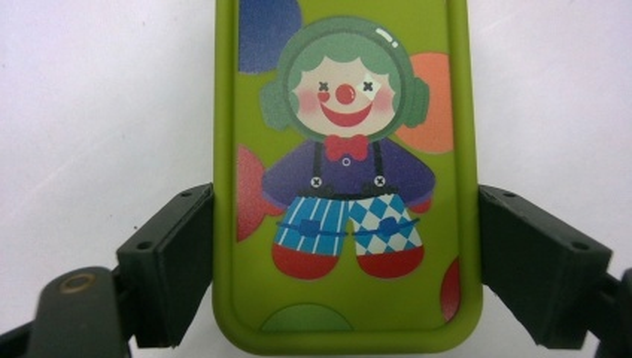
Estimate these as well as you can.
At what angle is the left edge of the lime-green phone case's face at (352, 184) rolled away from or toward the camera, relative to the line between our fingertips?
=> 0°
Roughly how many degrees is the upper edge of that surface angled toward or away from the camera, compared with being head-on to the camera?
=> away by 3°
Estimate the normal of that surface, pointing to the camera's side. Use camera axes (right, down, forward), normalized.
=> [0.01, -0.07, -1.00]
